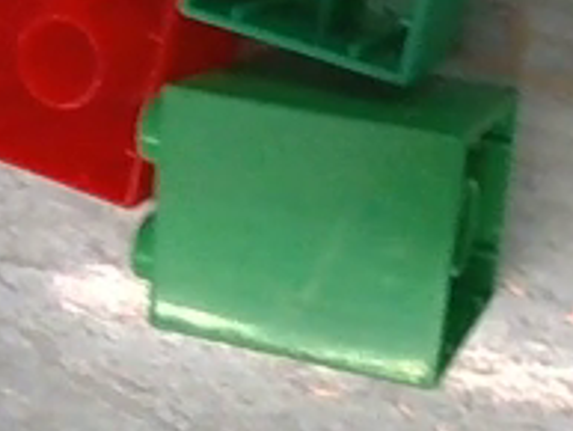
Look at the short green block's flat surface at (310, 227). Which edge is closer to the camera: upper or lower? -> upper
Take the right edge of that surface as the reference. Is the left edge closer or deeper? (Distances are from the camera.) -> deeper
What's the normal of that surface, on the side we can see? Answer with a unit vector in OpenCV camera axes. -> [-0.38, 0.23, -0.90]
